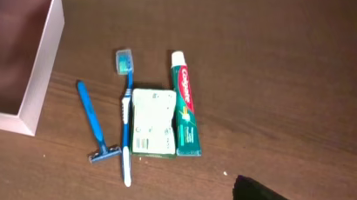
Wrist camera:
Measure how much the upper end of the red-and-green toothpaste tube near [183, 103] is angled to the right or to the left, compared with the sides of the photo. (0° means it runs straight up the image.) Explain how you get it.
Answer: Ends: upper [177, 51]; lower [189, 156]
Result: Left by 6°.
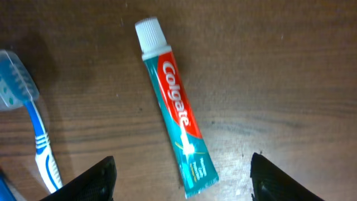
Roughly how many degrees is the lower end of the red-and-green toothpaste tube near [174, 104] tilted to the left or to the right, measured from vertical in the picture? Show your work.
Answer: Ends: lower [204, 191]; upper [145, 19]
Result: Right by 19°.
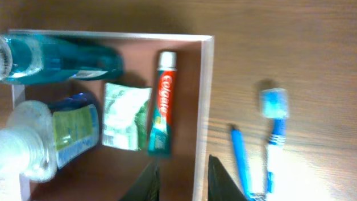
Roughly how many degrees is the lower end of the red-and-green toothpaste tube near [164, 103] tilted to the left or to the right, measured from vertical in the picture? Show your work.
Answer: Ends: lower [159, 156]; upper [168, 51]
Result: Left by 5°.
